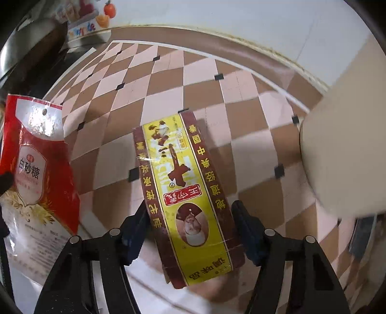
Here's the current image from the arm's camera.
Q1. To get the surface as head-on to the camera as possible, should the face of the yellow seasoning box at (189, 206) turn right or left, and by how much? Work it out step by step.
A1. Normal (right, down, forward): x=-0.02, y=-0.38, z=-0.92
Result: turn it right by 3°

